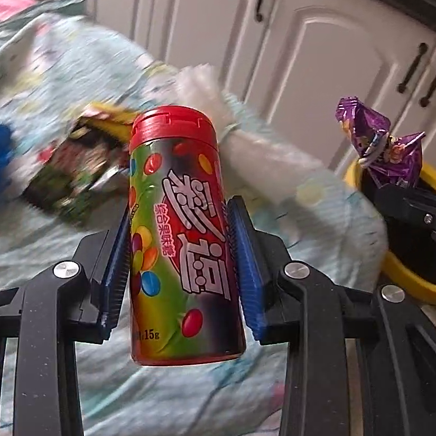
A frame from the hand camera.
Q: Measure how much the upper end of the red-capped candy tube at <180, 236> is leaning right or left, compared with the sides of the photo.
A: 3° left
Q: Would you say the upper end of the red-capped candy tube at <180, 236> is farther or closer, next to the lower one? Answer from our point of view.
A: Farther
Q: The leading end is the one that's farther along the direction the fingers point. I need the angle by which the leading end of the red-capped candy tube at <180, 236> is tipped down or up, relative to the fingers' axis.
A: 42° up
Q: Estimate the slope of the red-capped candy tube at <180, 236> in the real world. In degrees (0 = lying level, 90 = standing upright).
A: 17°
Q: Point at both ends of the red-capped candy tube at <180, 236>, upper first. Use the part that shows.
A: <172, 105> and <188, 365>
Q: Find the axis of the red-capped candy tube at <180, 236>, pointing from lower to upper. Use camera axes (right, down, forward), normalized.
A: x=-0.11, y=-0.95, z=0.29
